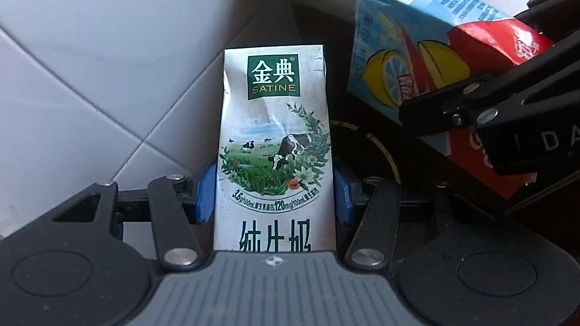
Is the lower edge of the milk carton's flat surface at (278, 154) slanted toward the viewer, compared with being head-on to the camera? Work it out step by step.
Normal (right, down, forward): (-0.07, -0.21, -0.98)
Result: Yes
